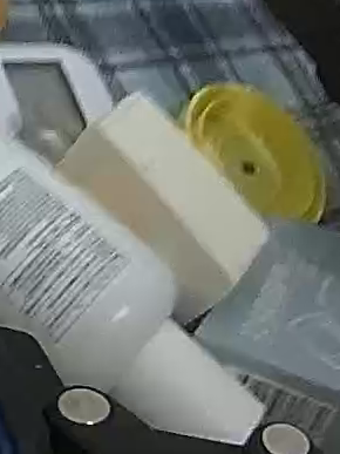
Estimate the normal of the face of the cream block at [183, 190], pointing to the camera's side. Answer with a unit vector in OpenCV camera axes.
[0.51, -0.46, -0.72]
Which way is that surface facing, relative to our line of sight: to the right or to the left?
right
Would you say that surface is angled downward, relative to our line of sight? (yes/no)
no
